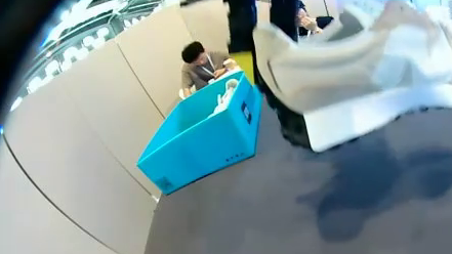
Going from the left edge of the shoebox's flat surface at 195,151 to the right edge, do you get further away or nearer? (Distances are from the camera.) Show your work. Normal (right, down, forward): (-0.13, 0.52, -0.84)
Result: nearer
